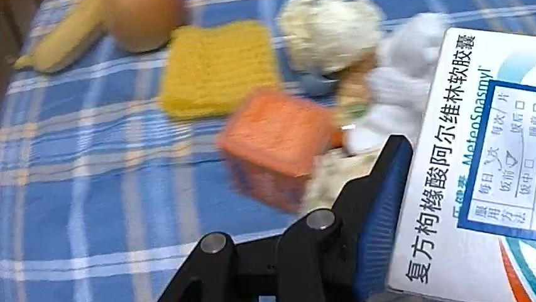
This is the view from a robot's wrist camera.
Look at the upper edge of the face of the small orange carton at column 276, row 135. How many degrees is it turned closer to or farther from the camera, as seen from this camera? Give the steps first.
Normal (right, down, forward): (-0.14, -0.57, -0.81)
Result: 38° farther from the camera
